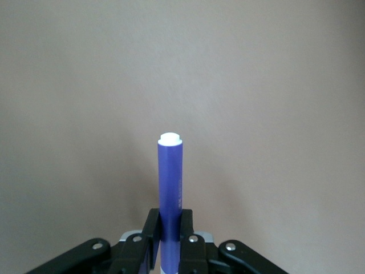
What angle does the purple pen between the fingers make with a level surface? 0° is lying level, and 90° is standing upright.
10 degrees.

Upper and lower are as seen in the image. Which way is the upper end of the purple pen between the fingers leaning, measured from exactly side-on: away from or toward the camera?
Toward the camera.

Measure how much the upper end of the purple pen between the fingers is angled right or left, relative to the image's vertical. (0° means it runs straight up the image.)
0 degrees.

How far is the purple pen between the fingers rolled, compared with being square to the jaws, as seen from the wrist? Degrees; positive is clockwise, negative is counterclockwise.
2

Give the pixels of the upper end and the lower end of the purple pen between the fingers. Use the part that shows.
(170, 132) and (170, 273)

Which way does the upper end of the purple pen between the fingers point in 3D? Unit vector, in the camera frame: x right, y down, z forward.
[0.02, -0.97, -0.25]

